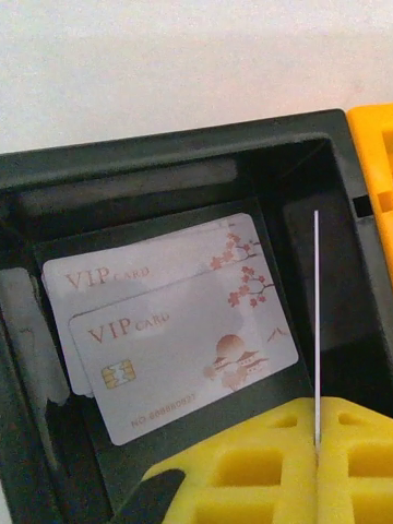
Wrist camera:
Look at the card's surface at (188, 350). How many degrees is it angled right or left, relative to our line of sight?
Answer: 8° right
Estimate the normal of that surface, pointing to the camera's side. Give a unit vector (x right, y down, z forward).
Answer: (0.16, -0.09, -0.98)
